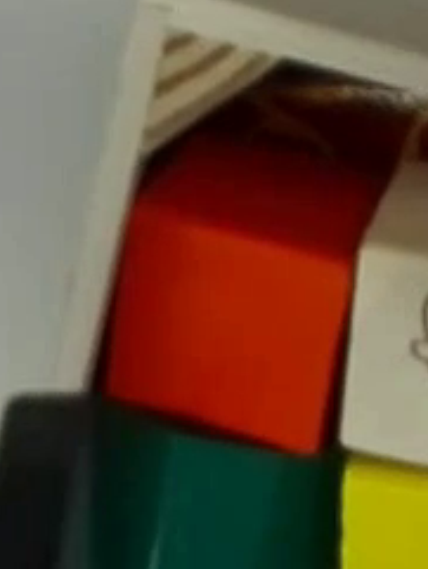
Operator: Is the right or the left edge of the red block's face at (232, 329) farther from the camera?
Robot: left
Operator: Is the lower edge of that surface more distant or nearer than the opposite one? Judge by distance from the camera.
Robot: more distant
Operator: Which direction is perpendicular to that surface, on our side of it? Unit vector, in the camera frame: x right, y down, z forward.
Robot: [-0.18, 0.34, -0.92]
